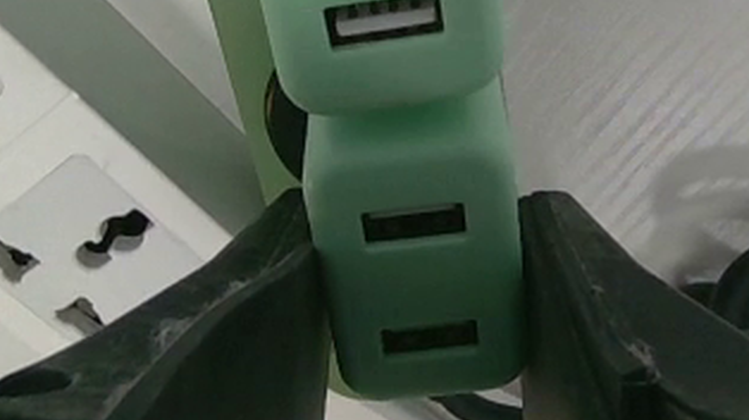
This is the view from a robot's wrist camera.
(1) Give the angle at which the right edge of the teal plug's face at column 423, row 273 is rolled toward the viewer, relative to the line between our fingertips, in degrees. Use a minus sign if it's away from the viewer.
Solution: -2
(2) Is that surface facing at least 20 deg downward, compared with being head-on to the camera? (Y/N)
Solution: Y
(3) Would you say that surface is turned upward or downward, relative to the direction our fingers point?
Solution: up
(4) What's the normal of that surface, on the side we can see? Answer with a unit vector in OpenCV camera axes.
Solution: (-0.02, 0.52, -0.85)
